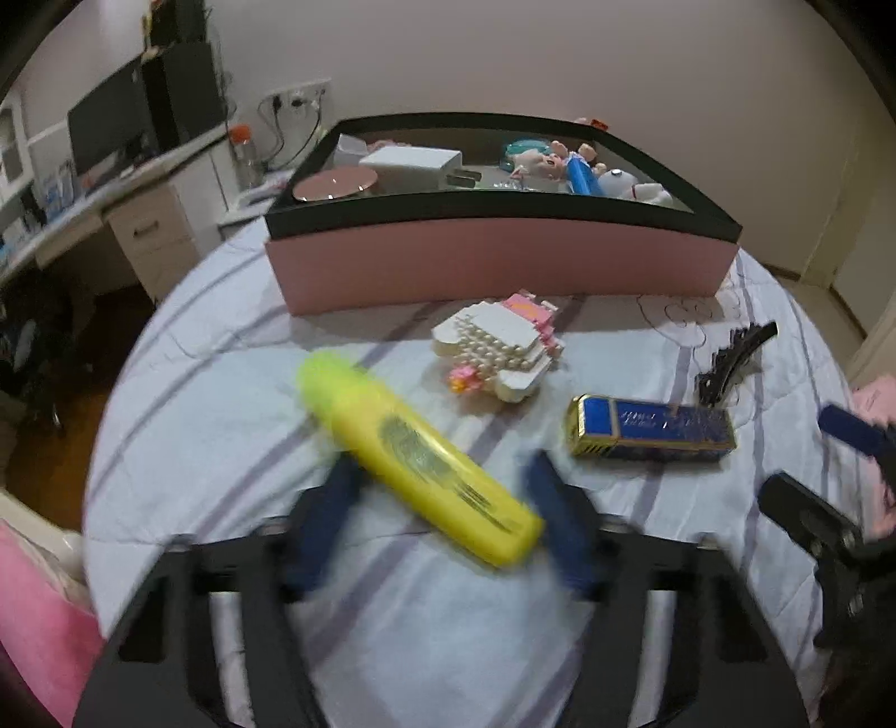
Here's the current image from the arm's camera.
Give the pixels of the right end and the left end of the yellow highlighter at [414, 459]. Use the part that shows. [526, 553] and [309, 356]
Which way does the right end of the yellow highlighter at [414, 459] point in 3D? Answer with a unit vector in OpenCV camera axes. [0.74, 0.58, -0.33]
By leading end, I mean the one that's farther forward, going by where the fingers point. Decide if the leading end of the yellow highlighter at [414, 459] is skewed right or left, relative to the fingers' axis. Left
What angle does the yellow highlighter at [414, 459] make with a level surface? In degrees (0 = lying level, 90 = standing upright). 5°
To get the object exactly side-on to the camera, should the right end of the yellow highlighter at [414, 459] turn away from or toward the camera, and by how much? Turn it away from the camera by 16°
